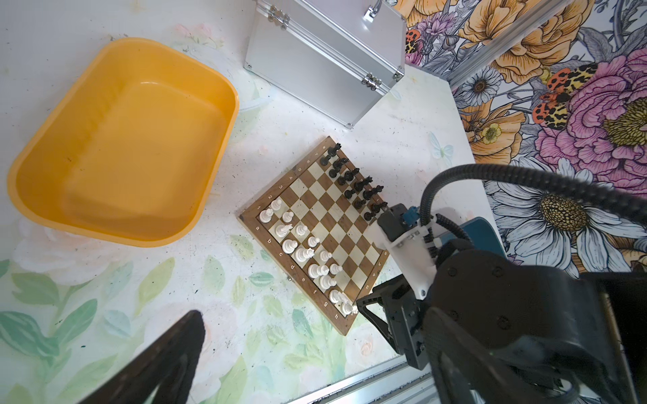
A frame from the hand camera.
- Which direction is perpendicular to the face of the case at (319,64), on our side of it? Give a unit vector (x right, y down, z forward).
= (-0.18, 0.89, -0.42)
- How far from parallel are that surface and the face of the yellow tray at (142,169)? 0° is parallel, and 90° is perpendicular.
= 90°.
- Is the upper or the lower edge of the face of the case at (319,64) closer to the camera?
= The upper edge.
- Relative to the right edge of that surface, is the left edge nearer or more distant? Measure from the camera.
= More distant.
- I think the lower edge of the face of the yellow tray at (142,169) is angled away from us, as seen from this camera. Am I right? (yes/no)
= No.
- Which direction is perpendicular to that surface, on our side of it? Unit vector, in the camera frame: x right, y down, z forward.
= (0.47, -0.28, -0.83)
